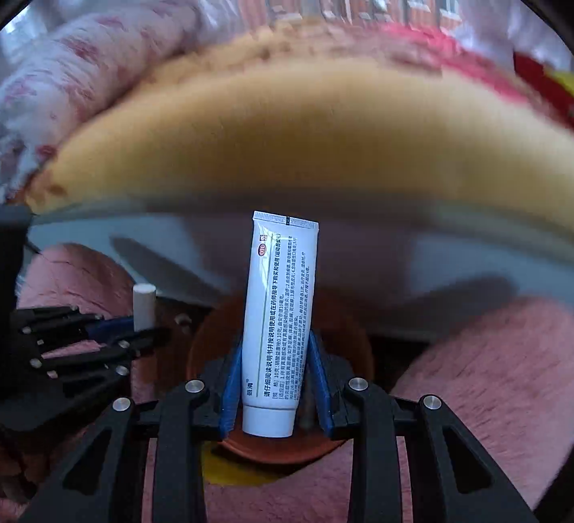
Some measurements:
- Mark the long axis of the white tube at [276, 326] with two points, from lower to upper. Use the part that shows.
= [267, 437] and [285, 214]
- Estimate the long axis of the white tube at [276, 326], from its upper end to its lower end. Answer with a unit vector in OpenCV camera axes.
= [-0.07, 0.97, -0.24]
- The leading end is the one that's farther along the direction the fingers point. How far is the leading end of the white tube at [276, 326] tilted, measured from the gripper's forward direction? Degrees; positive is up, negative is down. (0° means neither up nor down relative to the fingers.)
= 65
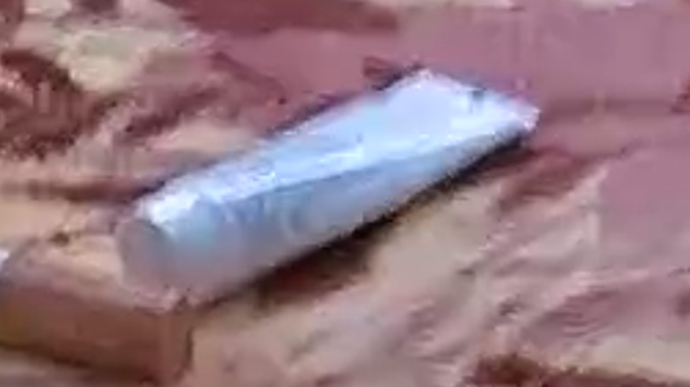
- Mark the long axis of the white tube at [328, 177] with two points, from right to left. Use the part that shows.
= [523, 83] and [130, 272]
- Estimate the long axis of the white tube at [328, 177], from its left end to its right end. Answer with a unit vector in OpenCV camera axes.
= [0.65, -0.32, 0.69]
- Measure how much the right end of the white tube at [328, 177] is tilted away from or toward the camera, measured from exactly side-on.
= away by 44°
